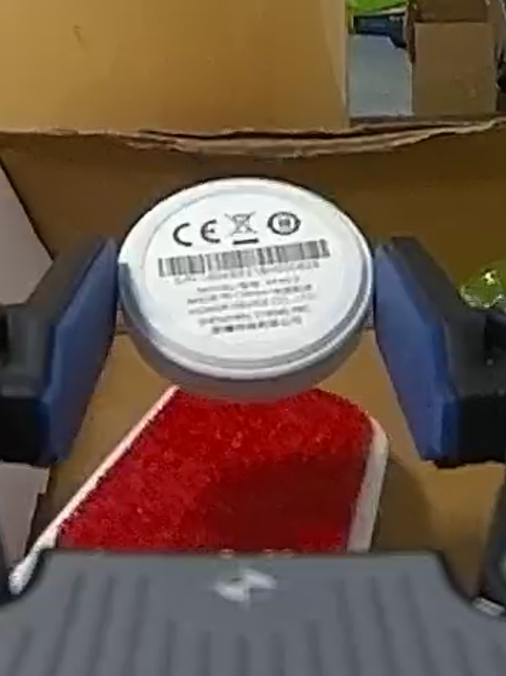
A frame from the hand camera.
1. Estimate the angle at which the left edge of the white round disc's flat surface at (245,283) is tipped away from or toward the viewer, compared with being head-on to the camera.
3° away.
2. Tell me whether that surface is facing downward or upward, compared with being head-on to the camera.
Up.
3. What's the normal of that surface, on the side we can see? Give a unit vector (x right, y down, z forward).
x=-0.03, y=-0.63, z=-0.78
